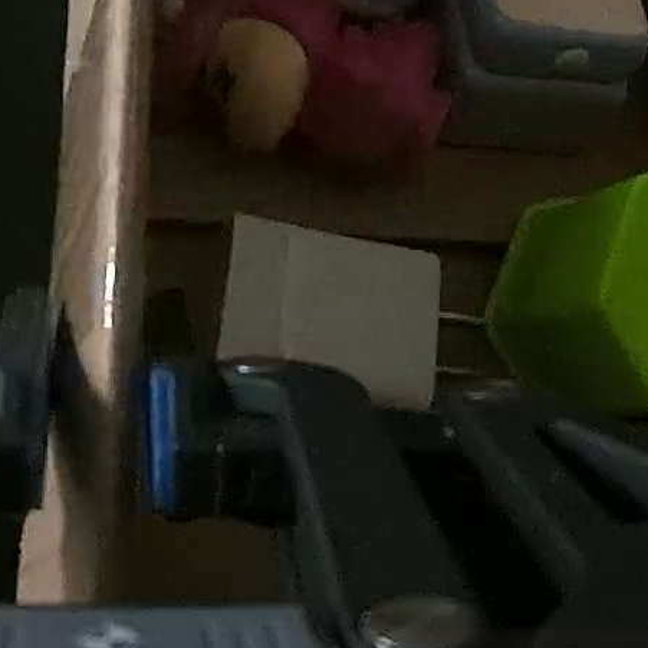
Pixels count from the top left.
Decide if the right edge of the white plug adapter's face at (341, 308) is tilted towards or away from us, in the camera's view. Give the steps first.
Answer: Normal (right, down, forward): [0.31, -0.30, -0.90]
Result: Away from us.
